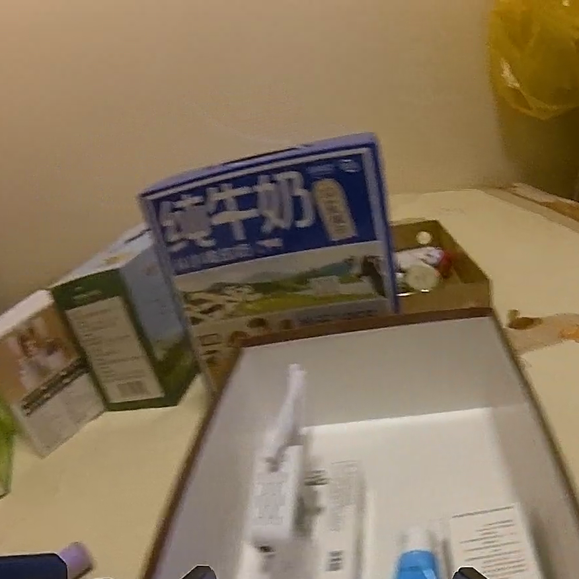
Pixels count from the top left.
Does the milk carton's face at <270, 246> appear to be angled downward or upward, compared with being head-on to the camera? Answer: Down
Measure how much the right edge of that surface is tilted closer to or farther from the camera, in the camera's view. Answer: 12° closer
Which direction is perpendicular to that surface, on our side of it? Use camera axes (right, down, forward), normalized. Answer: x=-0.16, y=0.38, z=-0.91
